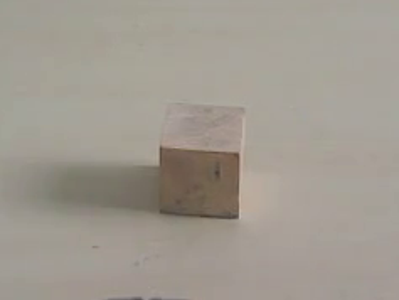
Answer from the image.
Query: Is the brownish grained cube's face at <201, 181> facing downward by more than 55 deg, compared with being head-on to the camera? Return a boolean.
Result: False
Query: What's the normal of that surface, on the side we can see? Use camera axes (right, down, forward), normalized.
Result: [-0.10, 0.61, -0.79]
